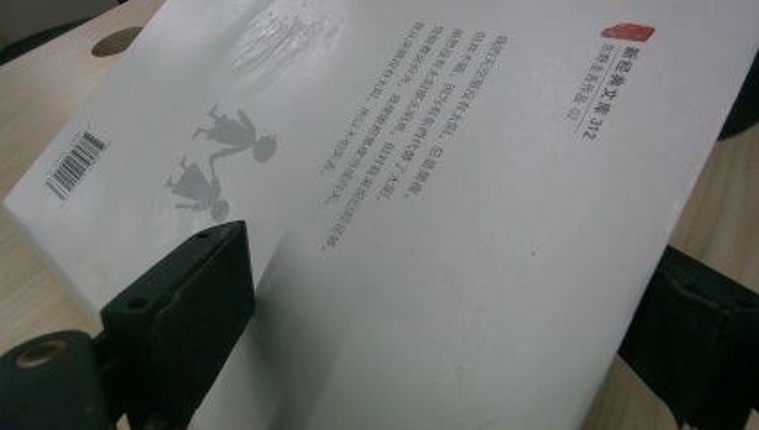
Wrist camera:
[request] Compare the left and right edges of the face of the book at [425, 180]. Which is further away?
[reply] Left.
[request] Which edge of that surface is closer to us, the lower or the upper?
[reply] Lower.
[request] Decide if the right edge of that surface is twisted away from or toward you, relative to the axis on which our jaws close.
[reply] Toward.
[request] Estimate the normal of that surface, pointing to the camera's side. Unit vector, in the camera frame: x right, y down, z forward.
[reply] x=-0.32, y=-0.34, z=-0.88
